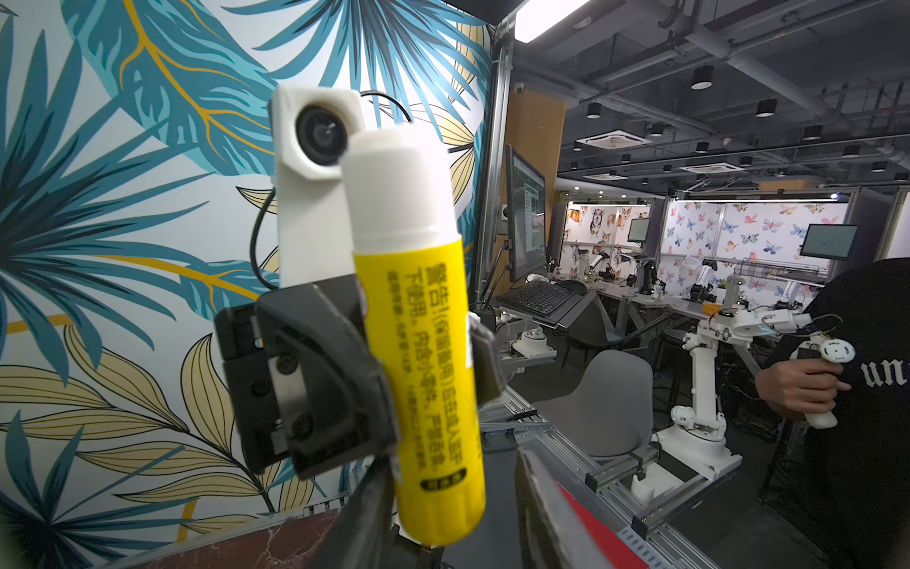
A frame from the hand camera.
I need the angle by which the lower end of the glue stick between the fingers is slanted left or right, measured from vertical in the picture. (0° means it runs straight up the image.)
9 degrees right
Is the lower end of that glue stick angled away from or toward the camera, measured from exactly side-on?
Away from the camera
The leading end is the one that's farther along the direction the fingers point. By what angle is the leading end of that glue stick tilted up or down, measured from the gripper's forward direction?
75 degrees up
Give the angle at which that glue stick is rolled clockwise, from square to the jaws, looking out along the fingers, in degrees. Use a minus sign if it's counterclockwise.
-8
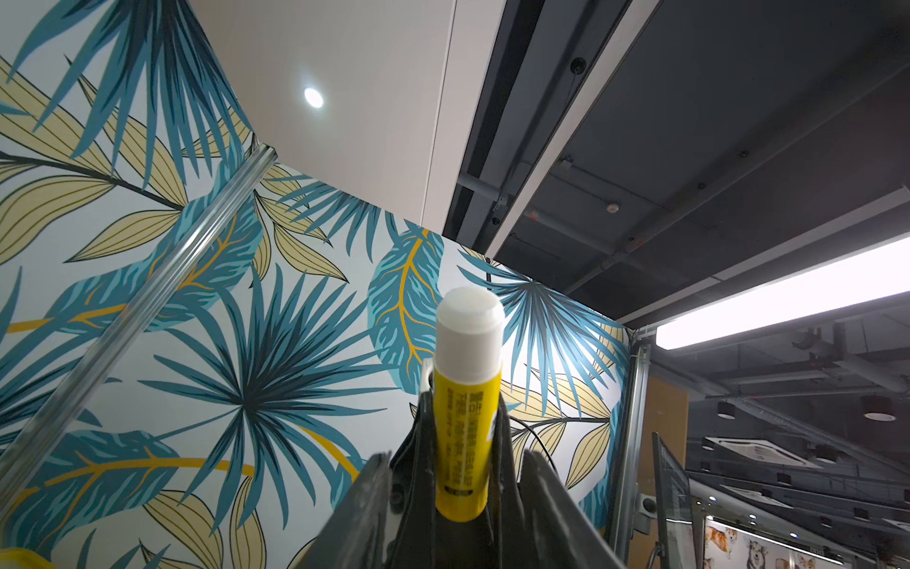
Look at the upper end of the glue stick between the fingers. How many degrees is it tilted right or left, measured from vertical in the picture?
1 degree right
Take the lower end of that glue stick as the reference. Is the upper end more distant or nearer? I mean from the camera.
Nearer
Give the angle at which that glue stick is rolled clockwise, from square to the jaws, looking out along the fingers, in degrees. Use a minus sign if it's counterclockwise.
0
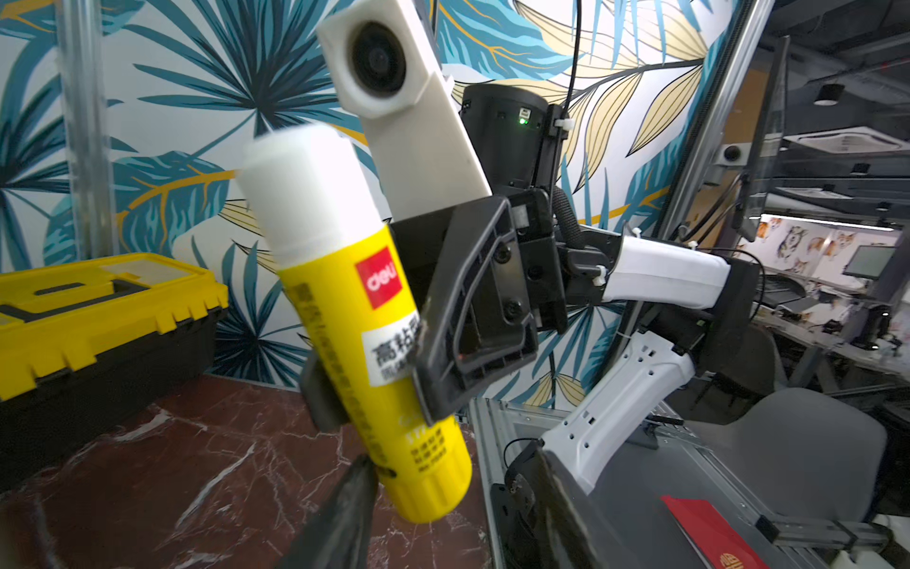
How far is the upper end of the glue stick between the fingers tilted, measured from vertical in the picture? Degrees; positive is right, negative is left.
-22
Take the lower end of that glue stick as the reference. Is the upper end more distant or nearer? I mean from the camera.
Nearer
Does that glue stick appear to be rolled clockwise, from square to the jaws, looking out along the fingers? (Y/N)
N
